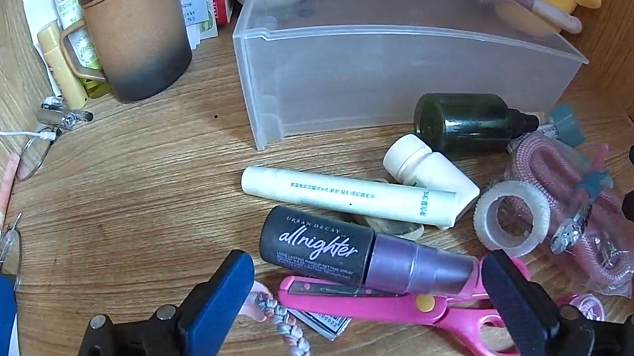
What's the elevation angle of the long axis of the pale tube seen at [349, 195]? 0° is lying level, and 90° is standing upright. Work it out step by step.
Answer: Ends: right [457, 211]; left [241, 177]
Axis, left to right (right, down, forward): x=0.91, y=0.14, z=-0.39
Up: x=-0.03, y=-0.58, z=-0.81
Result: 12°.
